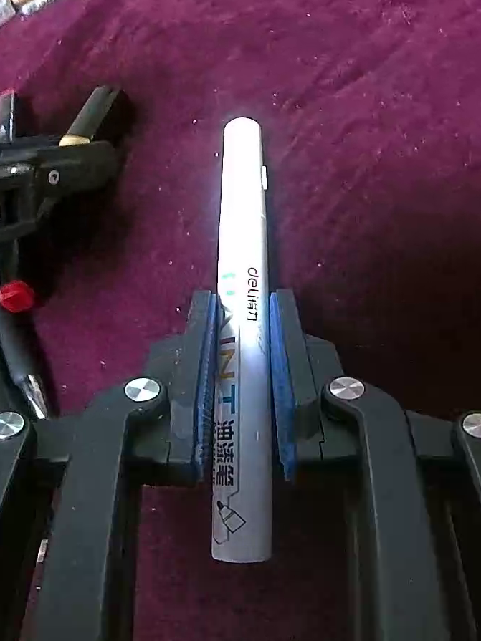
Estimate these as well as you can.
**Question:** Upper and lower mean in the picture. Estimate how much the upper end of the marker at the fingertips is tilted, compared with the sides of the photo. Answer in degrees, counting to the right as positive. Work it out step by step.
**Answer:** Ends: upper (x=242, y=118); lower (x=240, y=562)
Result: 0

